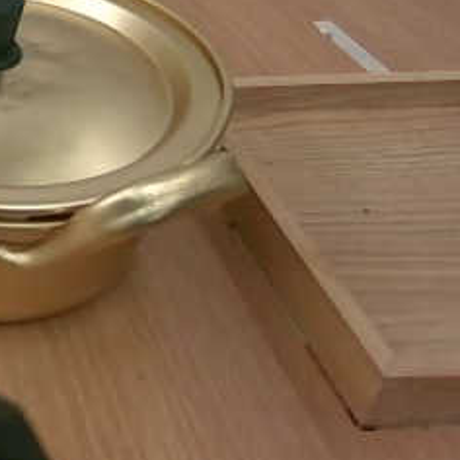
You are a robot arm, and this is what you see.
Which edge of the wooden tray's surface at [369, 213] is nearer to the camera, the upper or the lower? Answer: The lower edge.
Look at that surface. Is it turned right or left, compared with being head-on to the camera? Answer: Right.
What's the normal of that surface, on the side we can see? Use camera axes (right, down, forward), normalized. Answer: [0.24, -0.72, -0.65]
